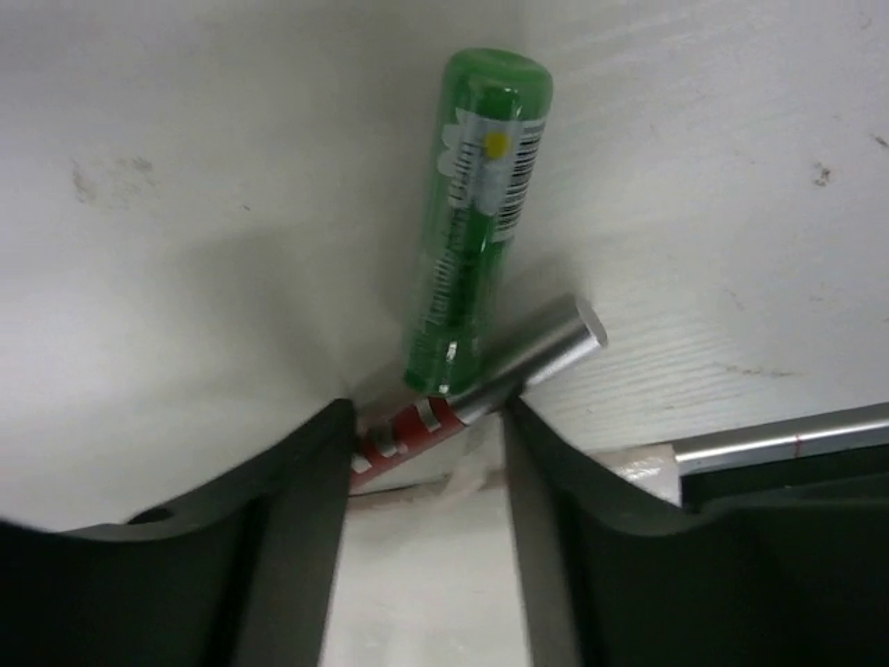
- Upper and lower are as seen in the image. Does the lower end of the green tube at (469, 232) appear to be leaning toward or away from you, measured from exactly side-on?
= Away
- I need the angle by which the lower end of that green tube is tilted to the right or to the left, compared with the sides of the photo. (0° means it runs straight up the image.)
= Left by 12°
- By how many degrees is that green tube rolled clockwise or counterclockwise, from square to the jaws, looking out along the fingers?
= CW by 11°
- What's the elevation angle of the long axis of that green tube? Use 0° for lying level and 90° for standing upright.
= 1°
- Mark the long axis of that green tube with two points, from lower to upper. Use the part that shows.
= (434, 395) and (508, 52)
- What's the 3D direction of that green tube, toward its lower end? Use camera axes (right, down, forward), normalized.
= x=-0.16, y=0.78, z=0.61
